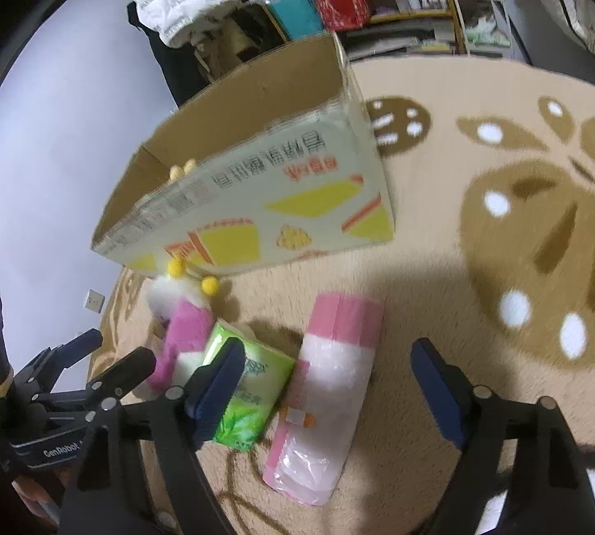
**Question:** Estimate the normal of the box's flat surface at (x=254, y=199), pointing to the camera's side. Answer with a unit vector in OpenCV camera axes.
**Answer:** (-0.01, 0.91, -0.41)

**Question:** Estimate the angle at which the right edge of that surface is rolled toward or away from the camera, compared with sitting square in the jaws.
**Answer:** 2° away

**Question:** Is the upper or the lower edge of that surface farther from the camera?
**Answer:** lower

